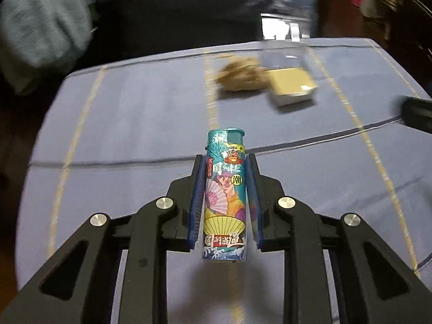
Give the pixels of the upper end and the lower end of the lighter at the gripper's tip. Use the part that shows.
(226, 128) and (226, 260)

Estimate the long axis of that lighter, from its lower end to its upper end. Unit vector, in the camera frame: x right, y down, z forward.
[0.03, -0.93, 0.37]

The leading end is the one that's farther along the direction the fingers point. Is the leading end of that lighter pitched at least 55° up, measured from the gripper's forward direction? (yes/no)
no

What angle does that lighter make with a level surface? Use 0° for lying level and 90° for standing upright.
7°

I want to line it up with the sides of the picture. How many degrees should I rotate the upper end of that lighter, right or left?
0°

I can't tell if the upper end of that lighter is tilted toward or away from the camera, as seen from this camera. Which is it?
away

